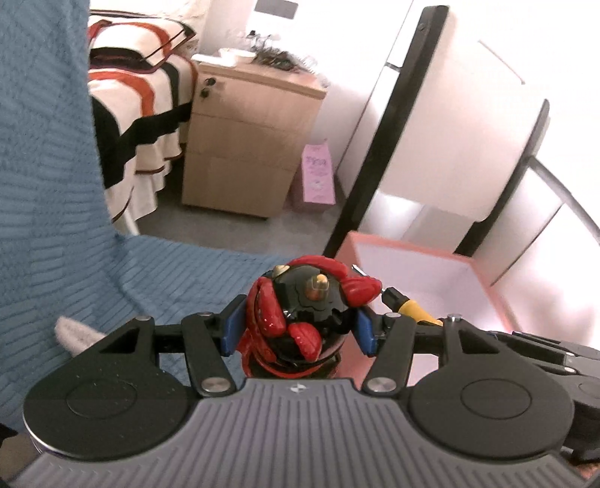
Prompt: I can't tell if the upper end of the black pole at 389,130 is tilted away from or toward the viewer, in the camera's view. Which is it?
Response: Toward the viewer.

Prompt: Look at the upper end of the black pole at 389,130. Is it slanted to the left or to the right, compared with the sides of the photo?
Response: To the right.

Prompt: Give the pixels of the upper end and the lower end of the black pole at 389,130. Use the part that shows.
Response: 438,3 and 331,259

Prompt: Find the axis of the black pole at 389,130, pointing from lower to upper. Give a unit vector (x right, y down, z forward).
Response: (0.29, -0.76, -0.58)

